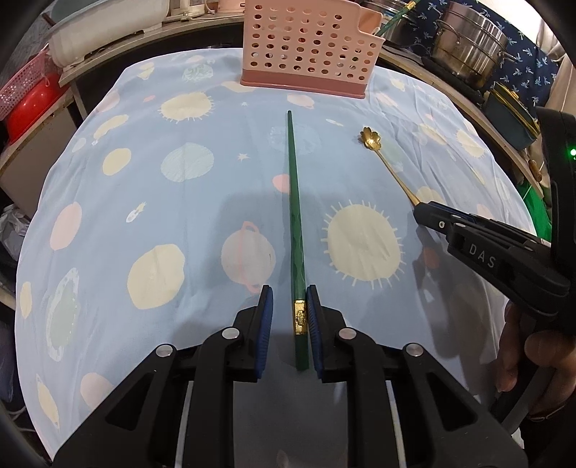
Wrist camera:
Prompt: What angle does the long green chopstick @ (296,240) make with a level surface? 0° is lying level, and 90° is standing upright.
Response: 1°

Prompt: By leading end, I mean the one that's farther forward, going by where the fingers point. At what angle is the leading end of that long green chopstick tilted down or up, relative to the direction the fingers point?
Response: 45° up

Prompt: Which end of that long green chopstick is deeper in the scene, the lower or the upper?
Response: the upper end

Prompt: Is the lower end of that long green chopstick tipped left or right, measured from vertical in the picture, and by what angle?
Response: 3° right

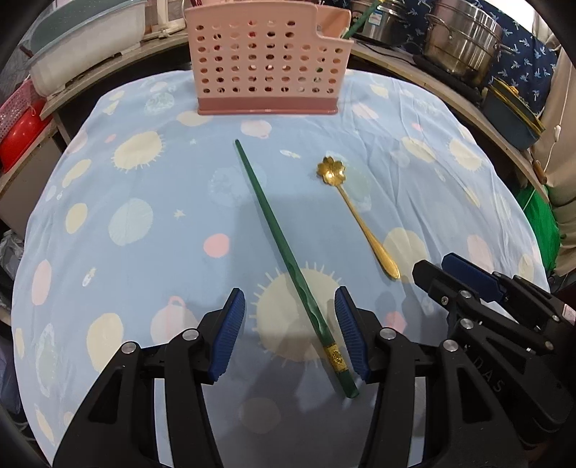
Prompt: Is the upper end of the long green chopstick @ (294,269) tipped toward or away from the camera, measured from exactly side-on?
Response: away from the camera

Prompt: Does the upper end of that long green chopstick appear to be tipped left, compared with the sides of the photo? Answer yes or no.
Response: yes

